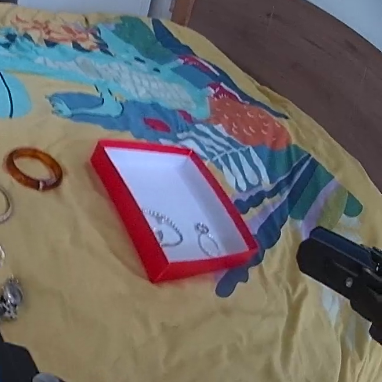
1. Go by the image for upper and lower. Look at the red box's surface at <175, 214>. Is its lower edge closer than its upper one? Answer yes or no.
yes
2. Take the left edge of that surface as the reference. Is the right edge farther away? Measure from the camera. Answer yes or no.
yes
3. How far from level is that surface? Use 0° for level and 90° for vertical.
4°
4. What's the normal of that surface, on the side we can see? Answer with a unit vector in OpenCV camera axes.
[0.53, -0.71, -0.48]
